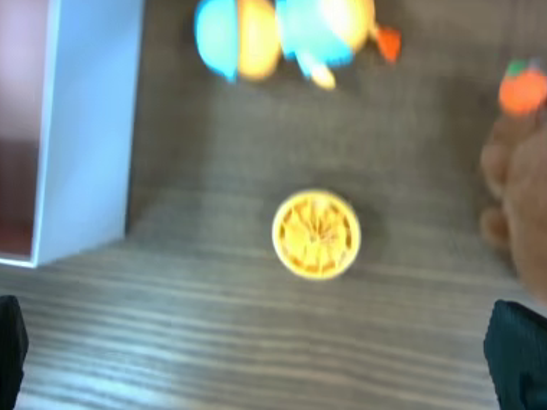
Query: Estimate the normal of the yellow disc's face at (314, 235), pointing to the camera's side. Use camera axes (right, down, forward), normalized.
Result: x=-0.20, y=0.08, z=-0.98
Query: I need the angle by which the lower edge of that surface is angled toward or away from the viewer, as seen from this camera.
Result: 8° away from the viewer.
